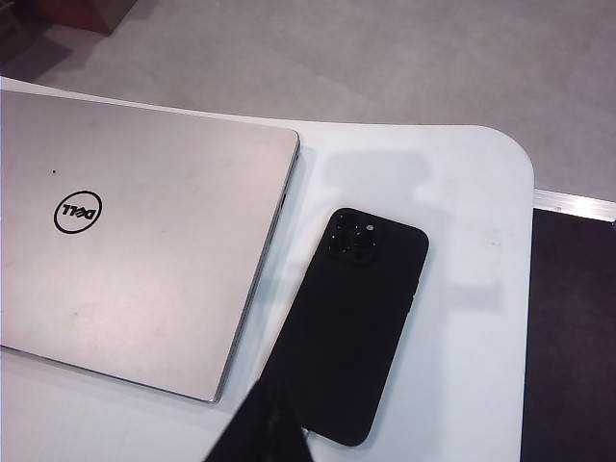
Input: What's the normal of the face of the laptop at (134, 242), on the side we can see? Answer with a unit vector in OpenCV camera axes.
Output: [-0.10, -0.44, -0.89]
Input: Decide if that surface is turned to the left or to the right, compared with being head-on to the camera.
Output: Left.
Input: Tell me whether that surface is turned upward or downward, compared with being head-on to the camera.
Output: Up.
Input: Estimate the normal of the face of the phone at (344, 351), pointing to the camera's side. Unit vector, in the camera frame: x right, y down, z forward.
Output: [-0.11, -0.43, -0.90]
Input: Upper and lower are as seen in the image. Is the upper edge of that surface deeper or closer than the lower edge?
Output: Deeper.
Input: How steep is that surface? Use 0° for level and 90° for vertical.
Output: 4 degrees.
